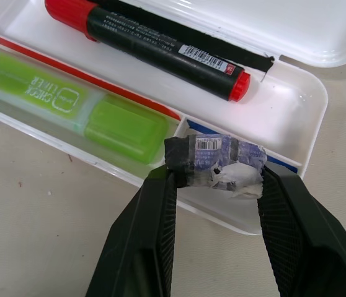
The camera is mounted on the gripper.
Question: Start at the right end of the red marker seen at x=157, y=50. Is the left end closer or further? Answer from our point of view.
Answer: further

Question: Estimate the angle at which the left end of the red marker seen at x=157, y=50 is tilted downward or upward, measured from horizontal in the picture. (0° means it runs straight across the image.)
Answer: 24° upward

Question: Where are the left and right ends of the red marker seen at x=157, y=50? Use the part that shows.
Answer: x=45, y=0 and x=247, y=90

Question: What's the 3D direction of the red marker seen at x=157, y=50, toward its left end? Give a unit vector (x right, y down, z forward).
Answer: (-0.87, -0.44, 0.20)

